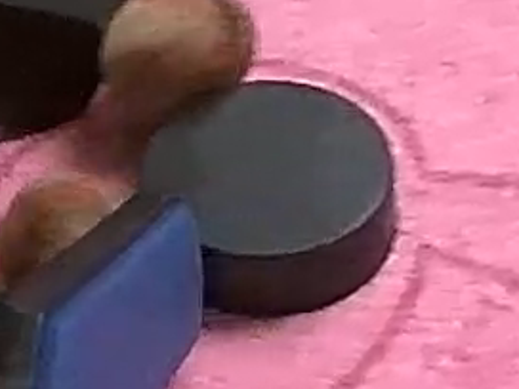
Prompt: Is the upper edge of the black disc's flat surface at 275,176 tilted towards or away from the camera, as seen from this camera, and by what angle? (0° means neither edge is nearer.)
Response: 47° away

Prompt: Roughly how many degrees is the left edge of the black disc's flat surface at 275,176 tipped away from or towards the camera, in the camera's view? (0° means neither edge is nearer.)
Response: 4° away

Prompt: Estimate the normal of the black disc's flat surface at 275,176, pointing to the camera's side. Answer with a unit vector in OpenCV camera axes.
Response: [-0.05, -0.72, -0.70]

